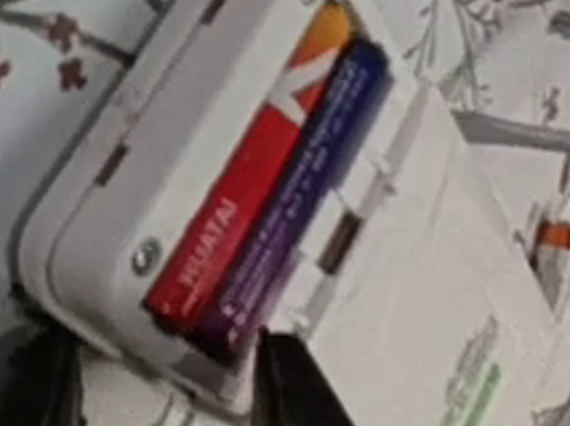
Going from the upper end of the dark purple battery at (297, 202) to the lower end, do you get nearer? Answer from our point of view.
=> Yes
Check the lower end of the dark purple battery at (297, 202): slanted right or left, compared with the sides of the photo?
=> Left
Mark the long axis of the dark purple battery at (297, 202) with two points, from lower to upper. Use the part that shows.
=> (208, 354) and (380, 46)
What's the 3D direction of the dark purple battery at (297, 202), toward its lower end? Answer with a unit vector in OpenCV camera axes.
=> (-0.46, 0.83, -0.32)
